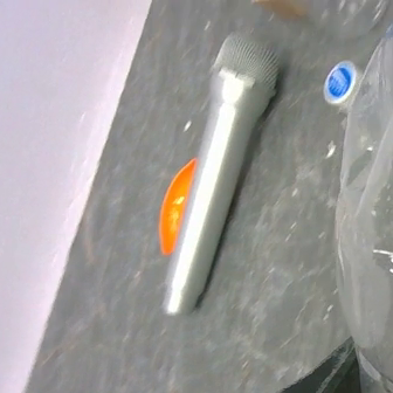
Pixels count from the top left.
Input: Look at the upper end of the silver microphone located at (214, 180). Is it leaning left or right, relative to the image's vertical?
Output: right
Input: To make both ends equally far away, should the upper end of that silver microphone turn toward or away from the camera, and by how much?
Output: turn it 11° away from the camera
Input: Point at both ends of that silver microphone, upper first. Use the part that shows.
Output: (254, 41) and (176, 315)
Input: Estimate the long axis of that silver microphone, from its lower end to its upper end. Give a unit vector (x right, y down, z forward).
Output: x=0.27, y=-0.94, z=-0.22
